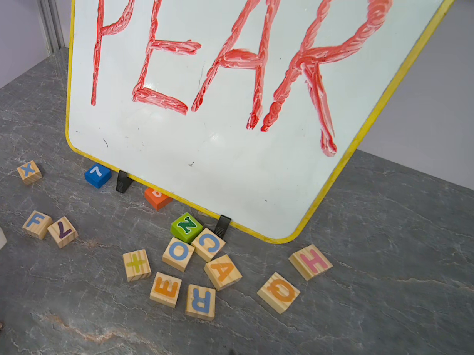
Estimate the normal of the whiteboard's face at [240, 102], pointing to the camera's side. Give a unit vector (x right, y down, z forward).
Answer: (-0.16, 0.27, -0.95)
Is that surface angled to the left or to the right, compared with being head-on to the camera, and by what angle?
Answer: 9° left.
